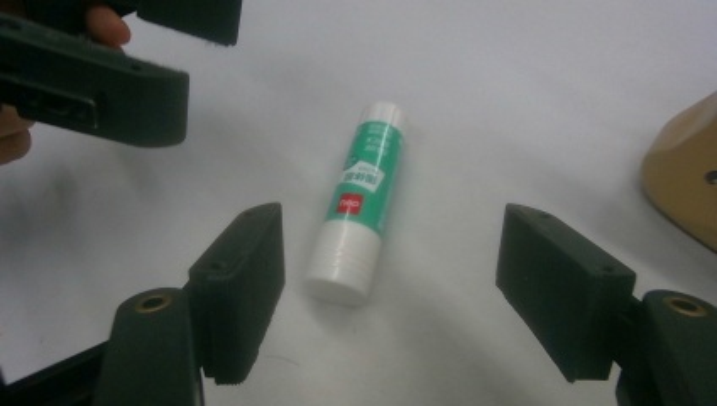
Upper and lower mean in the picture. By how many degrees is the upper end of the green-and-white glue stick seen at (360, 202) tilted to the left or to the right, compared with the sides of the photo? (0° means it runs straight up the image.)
to the right by 15 degrees

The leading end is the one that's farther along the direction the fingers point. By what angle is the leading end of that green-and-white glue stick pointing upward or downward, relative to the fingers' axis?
upward by 39 degrees

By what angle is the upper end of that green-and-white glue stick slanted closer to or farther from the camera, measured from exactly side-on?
farther from the camera by 35 degrees

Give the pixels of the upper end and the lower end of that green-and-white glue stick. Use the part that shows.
(387, 103) and (334, 302)

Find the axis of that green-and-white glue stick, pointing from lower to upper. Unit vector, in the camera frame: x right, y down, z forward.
x=0.22, y=-0.82, z=0.53

